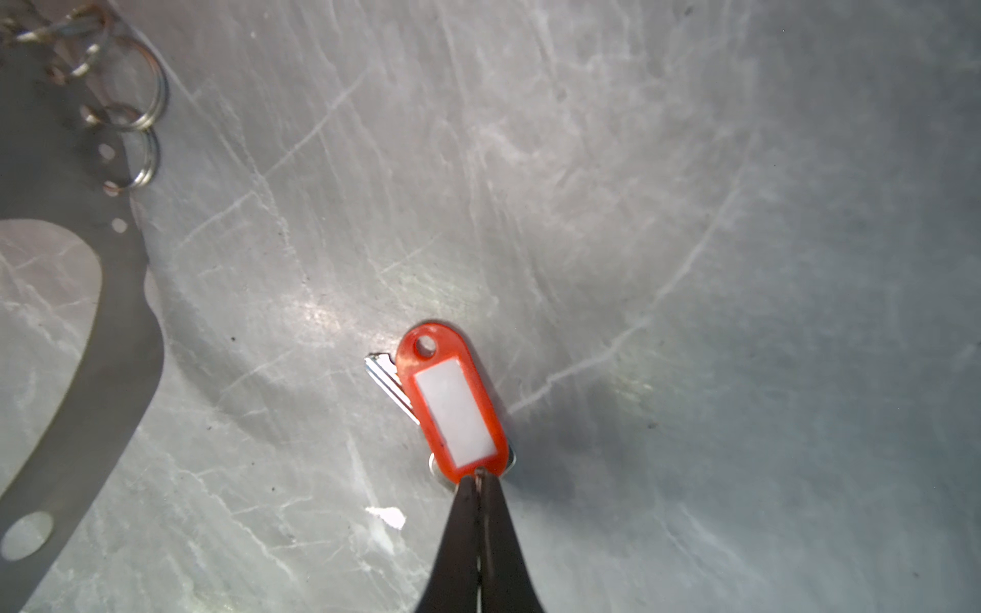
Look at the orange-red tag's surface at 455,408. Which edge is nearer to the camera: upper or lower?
Upper.
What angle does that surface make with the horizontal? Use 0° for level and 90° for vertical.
3 degrees.
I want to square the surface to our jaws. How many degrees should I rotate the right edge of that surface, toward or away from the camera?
Turn it away from the camera by 6 degrees.
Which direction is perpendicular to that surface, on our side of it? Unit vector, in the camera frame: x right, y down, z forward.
(-0.06, 0.19, -0.98)
